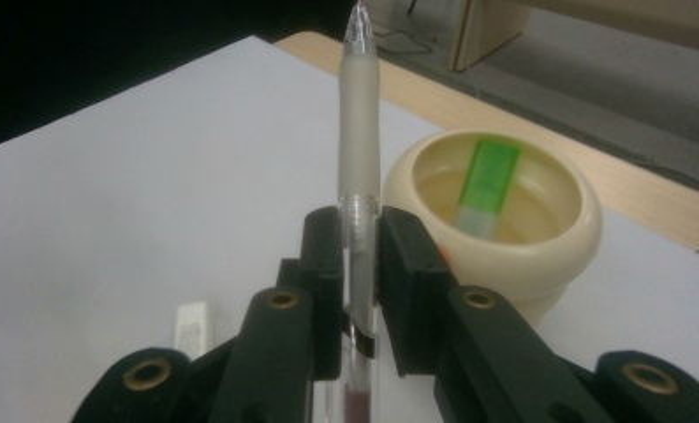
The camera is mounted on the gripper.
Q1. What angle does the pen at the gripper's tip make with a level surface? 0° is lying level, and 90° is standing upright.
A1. 35 degrees.

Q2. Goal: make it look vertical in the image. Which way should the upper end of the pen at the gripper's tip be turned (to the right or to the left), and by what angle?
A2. 0 degrees.

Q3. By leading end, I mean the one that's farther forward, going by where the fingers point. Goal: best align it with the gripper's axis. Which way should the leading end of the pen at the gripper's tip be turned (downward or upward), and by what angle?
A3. Turn it 66 degrees downward.

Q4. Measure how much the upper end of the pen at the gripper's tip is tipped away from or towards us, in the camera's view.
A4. 9 degrees away from us.

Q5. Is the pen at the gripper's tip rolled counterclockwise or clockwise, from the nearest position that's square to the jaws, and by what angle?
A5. 0 degrees.

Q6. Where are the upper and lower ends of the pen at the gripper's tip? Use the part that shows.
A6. (359, 2) and (360, 422)

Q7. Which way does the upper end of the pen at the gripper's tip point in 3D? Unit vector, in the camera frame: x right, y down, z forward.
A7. (0.00, -0.99, 0.12)

